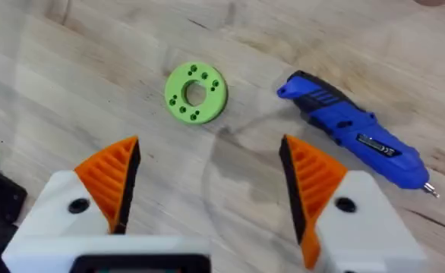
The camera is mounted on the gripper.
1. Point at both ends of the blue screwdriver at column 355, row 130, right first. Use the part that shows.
column 439, row 195 and column 287, row 77
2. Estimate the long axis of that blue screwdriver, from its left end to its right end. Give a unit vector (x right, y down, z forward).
x=0.74, y=0.65, z=-0.14
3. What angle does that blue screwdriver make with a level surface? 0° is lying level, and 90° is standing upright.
4°
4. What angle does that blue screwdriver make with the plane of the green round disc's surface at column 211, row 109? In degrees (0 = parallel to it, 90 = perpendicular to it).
4°
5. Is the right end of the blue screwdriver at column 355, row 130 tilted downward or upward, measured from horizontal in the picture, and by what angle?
38° downward
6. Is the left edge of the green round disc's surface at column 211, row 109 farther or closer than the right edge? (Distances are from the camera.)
farther
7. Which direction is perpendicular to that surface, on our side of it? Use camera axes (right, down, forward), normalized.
x=-0.16, y=0.08, z=-0.98
